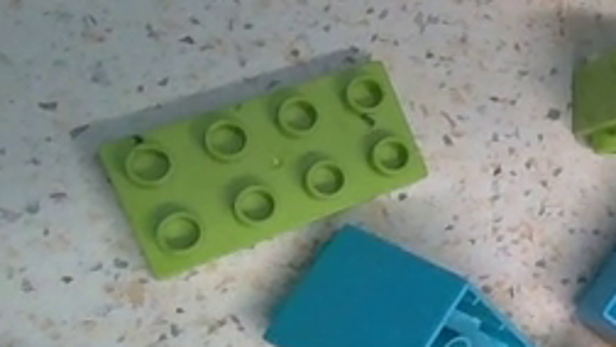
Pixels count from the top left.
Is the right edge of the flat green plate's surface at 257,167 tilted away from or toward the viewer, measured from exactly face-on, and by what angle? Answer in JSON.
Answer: {"direction": "away", "degrees": 5}
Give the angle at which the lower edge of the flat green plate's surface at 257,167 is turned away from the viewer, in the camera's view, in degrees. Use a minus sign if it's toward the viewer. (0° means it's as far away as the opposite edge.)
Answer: -8
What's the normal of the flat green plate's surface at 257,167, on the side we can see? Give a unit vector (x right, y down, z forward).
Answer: [0.12, -0.13, -0.98]
